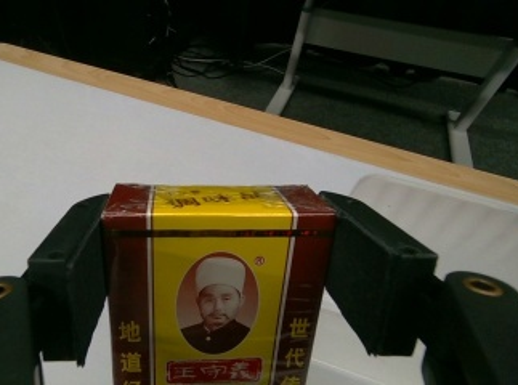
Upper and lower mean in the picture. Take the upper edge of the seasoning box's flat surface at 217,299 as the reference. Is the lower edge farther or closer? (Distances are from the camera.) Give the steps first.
Normal (right, down, forward): (0.24, 0.29, -0.93)
Result: Farther.
